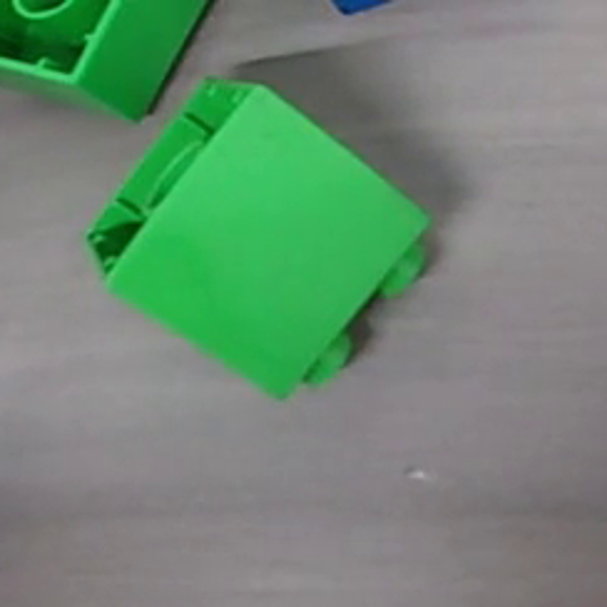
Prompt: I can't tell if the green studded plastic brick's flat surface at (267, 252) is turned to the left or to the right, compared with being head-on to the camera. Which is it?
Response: right

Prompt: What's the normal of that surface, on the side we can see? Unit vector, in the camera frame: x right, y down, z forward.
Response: (0.25, 0.24, -0.94)

